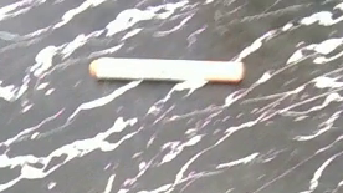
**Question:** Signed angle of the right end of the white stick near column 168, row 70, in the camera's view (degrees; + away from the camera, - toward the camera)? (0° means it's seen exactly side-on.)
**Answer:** -23

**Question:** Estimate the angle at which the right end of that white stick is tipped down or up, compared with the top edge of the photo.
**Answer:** 2 degrees down

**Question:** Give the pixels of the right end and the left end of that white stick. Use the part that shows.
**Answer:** column 244, row 73 and column 90, row 67

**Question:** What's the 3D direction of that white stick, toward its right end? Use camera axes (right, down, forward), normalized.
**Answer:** (0.92, 0.02, -0.38)

